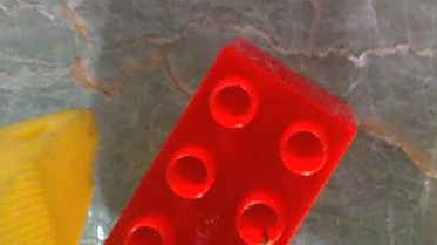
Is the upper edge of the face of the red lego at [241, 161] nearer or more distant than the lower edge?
nearer
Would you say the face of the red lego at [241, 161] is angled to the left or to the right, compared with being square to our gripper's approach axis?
left
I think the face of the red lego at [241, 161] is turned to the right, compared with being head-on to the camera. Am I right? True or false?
false
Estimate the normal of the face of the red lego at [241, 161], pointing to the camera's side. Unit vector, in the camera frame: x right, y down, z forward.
(-0.25, 0.25, -0.93)
